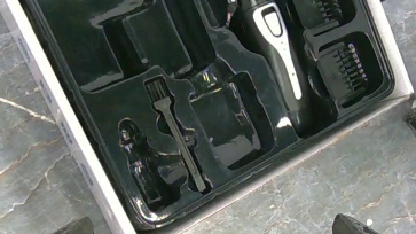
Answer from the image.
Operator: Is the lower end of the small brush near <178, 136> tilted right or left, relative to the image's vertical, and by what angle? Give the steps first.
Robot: Ends: lower <203, 191>; upper <152, 79>
Result: right by 25 degrees
